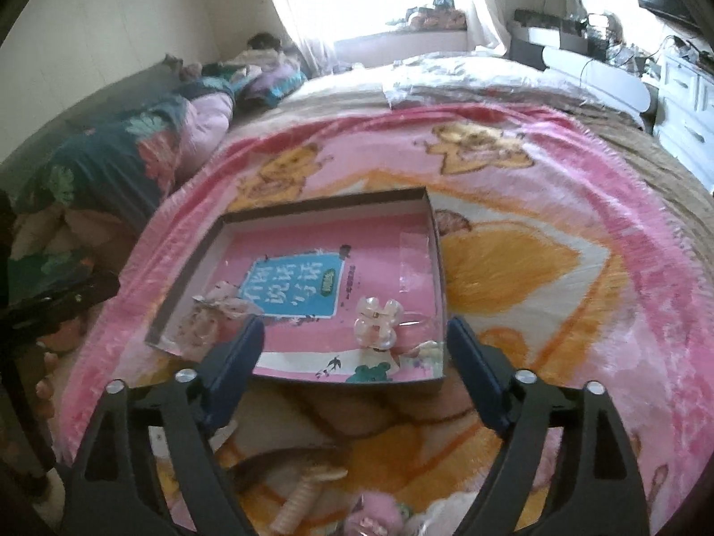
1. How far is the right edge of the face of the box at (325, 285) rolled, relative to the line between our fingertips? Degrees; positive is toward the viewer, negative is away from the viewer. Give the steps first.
Normal (right, down, forward): (-0.22, -0.65, -0.73)
Line between the fingertips: (1.00, 0.00, 0.01)
Result: 13
